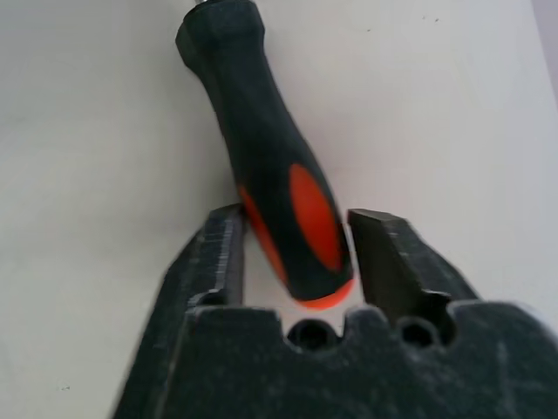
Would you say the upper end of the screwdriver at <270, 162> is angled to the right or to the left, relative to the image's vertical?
to the left
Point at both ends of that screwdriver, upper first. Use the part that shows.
<202, 0> and <330, 307>
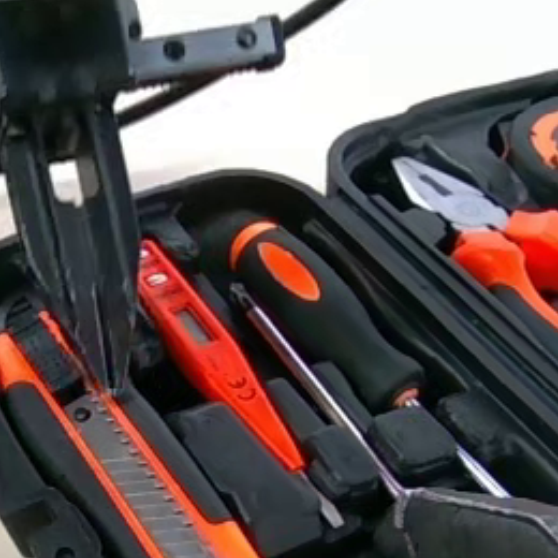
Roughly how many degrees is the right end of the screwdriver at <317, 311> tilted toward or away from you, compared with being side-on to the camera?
33° toward me
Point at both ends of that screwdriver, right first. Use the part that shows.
<418, 409> and <218, 213>
